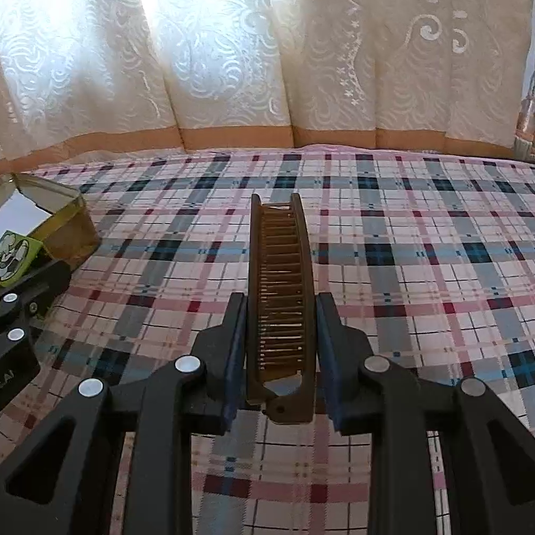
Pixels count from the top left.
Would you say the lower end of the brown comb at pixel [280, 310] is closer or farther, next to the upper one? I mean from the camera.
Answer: closer
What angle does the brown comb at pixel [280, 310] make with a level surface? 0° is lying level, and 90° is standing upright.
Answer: 15 degrees
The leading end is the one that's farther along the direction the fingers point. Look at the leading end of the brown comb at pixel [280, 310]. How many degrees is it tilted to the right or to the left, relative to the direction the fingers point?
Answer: left by 2 degrees
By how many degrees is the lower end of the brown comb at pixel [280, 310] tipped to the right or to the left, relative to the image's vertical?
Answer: right by 2 degrees
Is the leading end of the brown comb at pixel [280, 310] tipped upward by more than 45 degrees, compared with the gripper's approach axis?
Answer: no
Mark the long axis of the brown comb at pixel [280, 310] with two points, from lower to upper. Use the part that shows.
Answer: [283, 425] and [276, 193]
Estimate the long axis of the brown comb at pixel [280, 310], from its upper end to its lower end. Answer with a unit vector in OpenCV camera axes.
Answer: [0.01, 0.86, -0.51]
